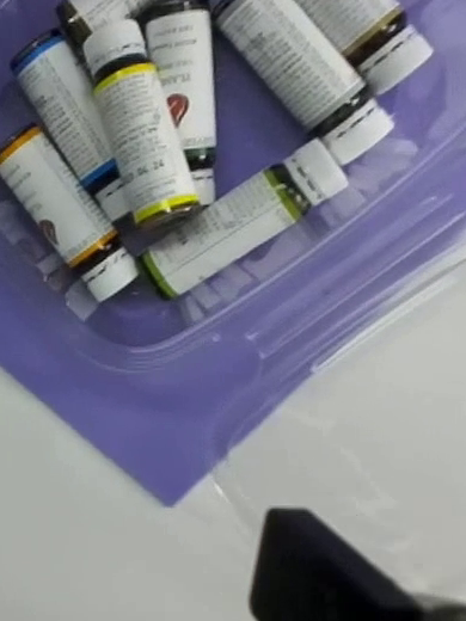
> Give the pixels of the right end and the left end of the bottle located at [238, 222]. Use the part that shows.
[335, 159] and [151, 280]
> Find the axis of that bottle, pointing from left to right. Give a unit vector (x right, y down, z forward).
(0.84, -0.53, -0.12)
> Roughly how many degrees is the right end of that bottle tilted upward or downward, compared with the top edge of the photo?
up by 33°
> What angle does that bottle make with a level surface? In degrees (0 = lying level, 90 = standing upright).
8°
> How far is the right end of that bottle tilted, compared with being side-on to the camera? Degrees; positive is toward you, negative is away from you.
4
